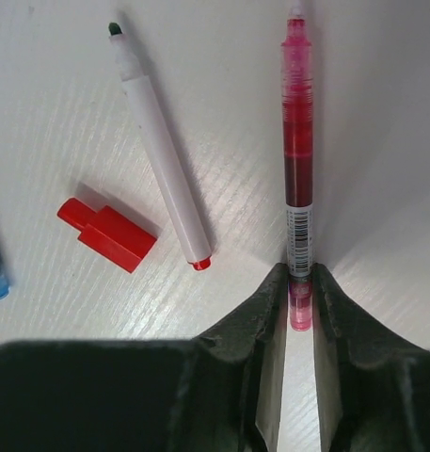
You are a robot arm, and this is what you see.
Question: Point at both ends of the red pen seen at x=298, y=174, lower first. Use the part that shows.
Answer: x=301, y=330 and x=296, y=0

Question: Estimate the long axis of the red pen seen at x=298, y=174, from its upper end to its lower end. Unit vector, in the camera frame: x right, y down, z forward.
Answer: (0.12, 0.88, 0.46)

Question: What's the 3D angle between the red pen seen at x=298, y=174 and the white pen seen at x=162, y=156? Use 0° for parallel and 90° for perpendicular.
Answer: 11 degrees

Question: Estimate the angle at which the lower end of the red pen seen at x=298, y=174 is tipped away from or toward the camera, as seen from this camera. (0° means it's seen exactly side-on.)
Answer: away by 24 degrees

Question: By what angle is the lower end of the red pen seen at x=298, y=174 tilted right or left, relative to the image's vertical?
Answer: right by 1 degree

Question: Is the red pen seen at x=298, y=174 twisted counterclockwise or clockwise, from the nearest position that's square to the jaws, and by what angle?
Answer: counterclockwise by 1 degree

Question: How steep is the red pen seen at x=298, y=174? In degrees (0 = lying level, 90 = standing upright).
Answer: 1 degree

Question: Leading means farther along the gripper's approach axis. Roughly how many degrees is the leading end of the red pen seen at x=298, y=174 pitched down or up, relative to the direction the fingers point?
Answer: up by 67 degrees

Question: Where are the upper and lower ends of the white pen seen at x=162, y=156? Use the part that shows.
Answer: x=113, y=22 and x=204, y=269

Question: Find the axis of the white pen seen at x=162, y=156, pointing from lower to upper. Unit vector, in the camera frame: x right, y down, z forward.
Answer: (-0.29, -0.88, -0.39)

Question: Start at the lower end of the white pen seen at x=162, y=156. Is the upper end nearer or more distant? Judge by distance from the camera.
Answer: nearer

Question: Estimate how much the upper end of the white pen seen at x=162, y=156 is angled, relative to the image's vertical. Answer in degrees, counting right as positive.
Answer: -20

